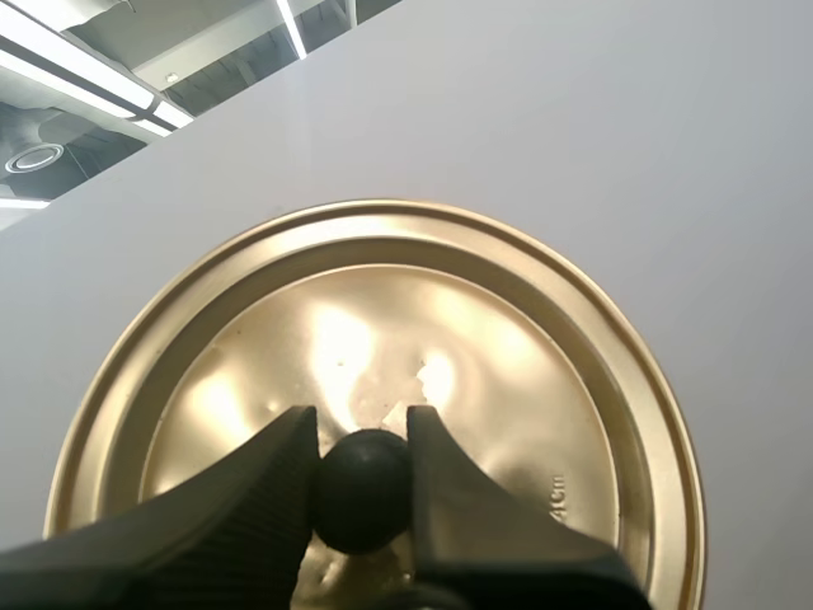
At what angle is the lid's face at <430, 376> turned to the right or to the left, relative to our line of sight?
To the left by 2°.
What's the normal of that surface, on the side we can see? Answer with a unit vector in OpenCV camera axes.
[-0.08, -0.23, -0.97]
